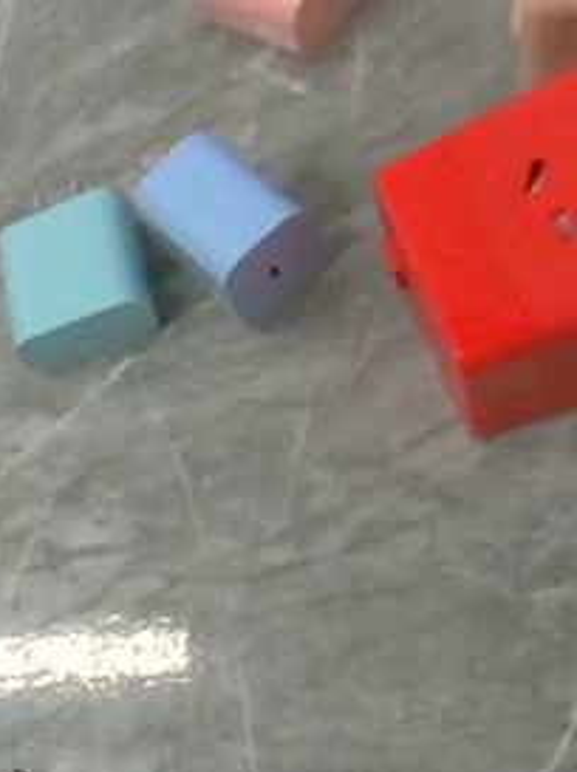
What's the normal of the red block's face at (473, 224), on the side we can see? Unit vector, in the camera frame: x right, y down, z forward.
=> (-0.23, -0.30, -0.93)
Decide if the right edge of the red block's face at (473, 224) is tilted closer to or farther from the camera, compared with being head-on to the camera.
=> Closer
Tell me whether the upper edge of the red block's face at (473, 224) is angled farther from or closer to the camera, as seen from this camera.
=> Farther
